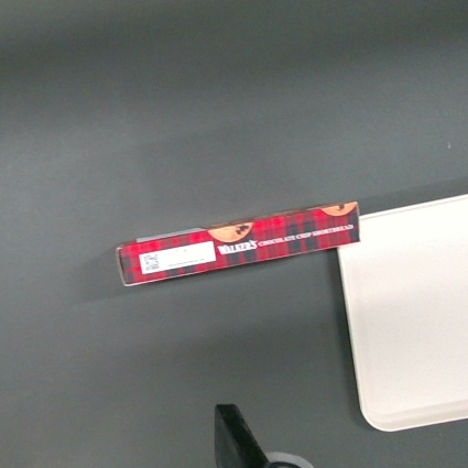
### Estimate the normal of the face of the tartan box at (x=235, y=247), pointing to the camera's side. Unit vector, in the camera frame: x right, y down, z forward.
[0.24, 0.04, -0.97]

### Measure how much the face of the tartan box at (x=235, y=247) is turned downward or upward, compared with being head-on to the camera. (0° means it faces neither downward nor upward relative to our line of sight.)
downward by 4 degrees

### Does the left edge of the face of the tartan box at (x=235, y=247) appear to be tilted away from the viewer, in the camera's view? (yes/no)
no

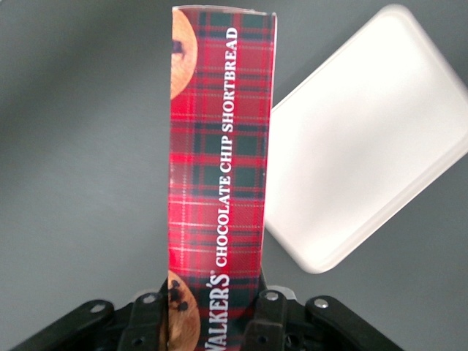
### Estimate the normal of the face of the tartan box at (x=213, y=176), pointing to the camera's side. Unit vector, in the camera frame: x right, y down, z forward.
[0.01, 0.05, -1.00]

